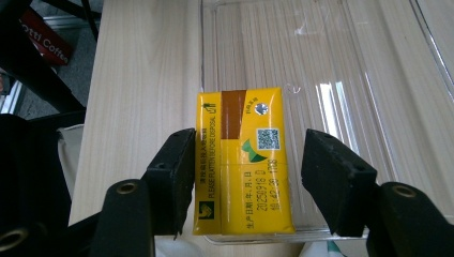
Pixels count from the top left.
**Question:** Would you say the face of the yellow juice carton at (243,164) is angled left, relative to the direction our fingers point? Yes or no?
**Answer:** Yes.

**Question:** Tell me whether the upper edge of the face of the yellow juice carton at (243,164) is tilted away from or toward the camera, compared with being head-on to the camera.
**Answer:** Away.

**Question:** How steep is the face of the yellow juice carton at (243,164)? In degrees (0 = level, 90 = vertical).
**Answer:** 1°.

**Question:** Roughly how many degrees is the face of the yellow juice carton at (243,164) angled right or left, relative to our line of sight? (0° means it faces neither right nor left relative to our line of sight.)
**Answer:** Left by 2°.

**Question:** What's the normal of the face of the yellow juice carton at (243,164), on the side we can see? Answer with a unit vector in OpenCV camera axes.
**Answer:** x=-0.11, y=-0.33, z=-0.94

